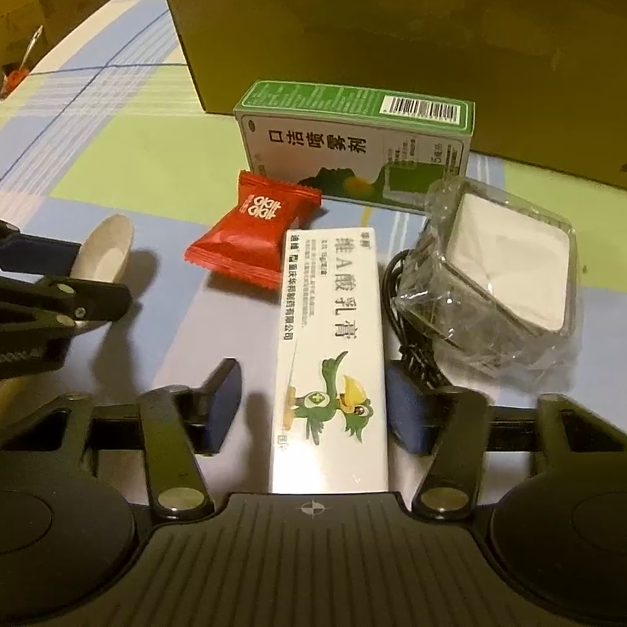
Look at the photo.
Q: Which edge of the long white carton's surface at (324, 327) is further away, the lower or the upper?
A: upper
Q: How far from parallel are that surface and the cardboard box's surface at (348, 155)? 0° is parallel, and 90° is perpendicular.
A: 89 degrees
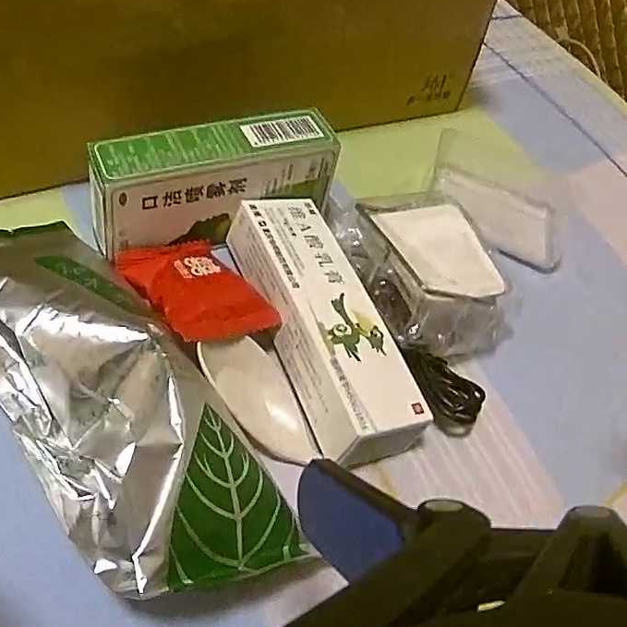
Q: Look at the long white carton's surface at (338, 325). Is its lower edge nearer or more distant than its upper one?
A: nearer
